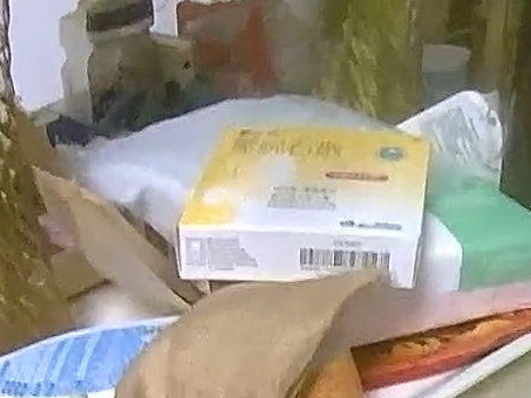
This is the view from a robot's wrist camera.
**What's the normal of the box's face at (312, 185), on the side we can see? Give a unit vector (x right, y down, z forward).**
(-0.01, -0.86, -0.51)

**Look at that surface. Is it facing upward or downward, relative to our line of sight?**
Upward.

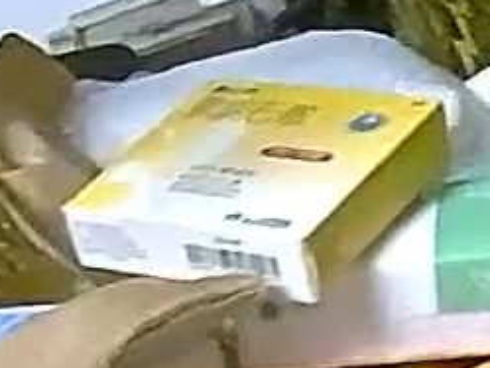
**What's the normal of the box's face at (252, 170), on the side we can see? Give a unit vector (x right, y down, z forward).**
(-0.23, -0.84, -0.49)

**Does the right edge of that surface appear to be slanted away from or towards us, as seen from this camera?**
Towards us.

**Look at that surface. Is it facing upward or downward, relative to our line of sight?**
Upward.

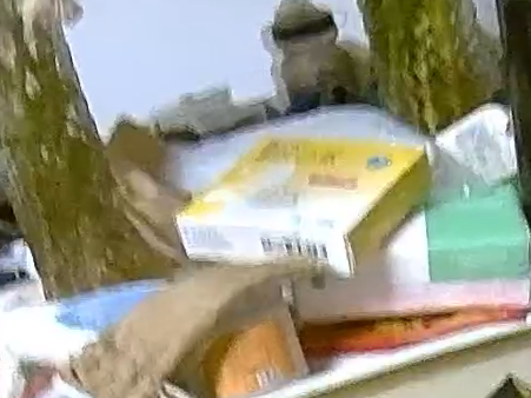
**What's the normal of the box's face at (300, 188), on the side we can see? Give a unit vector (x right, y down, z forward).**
(-0.25, -0.84, -0.49)

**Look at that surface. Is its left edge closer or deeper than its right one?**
Deeper.

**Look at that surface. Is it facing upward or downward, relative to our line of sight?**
Upward.

